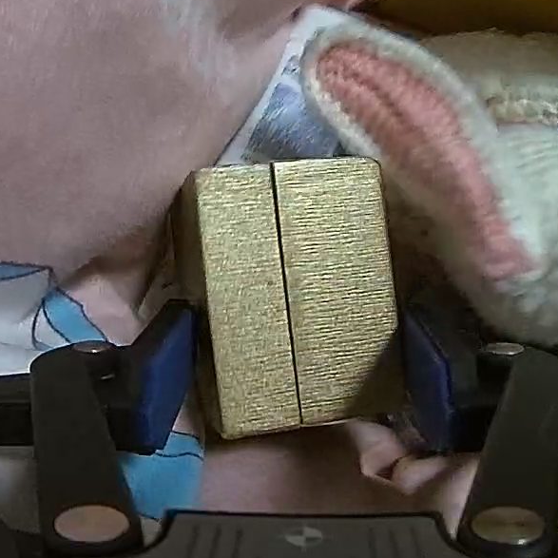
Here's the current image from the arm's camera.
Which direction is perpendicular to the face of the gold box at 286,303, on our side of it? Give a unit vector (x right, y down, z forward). [0.20, 0.00, -0.98]
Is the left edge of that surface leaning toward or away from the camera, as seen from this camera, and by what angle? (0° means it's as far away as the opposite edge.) 12° toward.
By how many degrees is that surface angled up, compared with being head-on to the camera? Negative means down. -2
